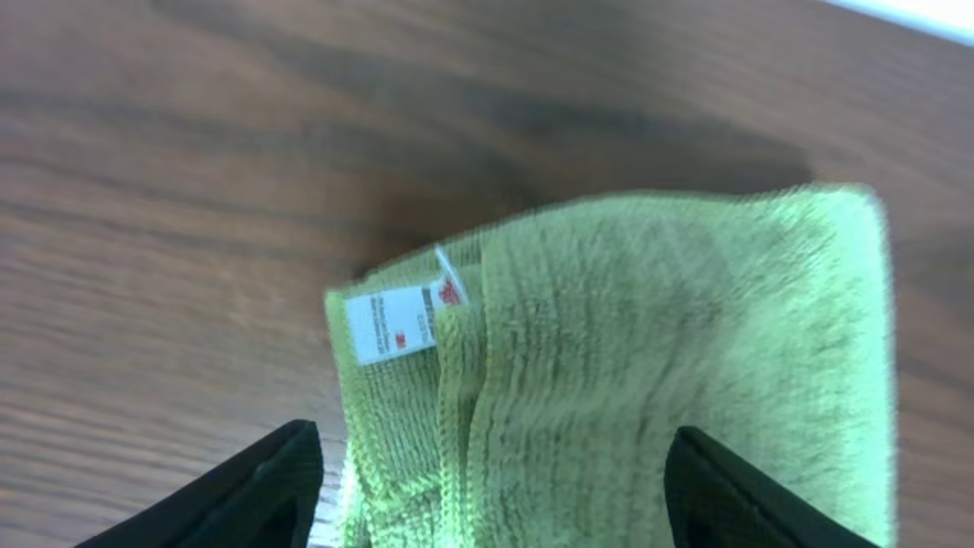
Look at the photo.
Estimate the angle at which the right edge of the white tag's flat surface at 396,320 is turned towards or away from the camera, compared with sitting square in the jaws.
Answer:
4 degrees towards
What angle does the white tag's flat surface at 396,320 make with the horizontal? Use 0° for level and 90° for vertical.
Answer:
9 degrees
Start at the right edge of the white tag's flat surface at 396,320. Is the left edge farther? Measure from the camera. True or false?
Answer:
true
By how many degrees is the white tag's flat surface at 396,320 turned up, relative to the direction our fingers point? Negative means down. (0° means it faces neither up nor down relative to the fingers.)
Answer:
32
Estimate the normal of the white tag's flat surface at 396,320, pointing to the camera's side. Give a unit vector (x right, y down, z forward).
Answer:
(-0.07, -0.10, -0.99)
